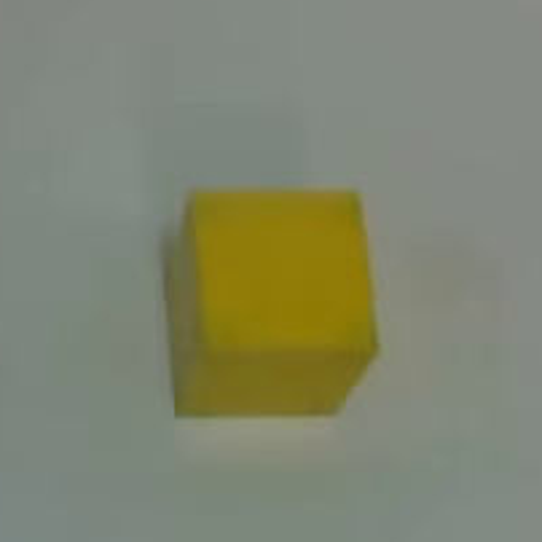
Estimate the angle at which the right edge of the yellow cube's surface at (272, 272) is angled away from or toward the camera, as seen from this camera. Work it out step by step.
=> Normal (right, down, forward): (0.11, -0.44, -0.89)
Result: 7° away
